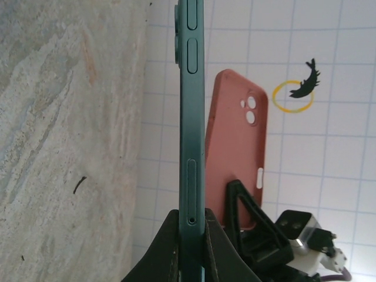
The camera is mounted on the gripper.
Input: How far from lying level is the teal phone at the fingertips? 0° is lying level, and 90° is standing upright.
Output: 5 degrees
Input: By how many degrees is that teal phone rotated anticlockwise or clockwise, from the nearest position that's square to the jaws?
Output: 0 degrees
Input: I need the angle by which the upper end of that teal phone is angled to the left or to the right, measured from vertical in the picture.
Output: 0 degrees
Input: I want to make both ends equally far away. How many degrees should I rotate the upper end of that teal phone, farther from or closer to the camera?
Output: turn it closer to the camera by 1 degree
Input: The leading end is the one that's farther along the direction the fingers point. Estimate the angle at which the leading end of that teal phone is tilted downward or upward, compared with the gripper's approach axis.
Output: upward by 62 degrees
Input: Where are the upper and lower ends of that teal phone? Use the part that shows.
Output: column 191, row 0 and column 192, row 281
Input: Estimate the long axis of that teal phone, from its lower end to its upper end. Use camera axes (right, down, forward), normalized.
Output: (0.00, -1.00, 0.02)
